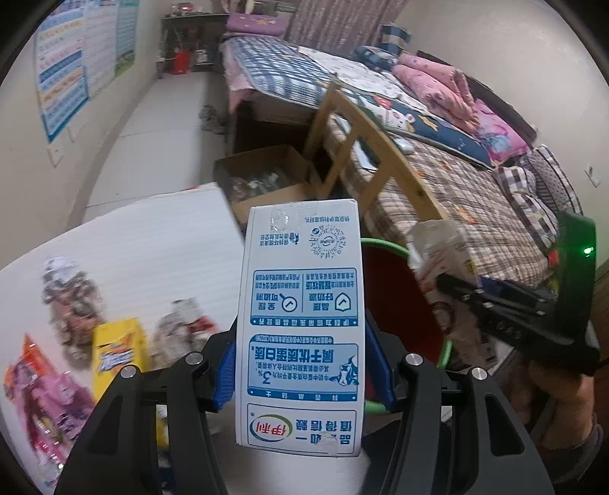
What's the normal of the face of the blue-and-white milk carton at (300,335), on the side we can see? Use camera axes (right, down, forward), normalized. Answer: (-0.21, -0.39, -0.89)
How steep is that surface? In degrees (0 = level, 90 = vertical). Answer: 29°
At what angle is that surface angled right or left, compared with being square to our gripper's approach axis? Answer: Left by 16°
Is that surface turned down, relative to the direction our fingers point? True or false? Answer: False
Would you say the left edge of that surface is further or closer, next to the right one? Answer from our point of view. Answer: Further
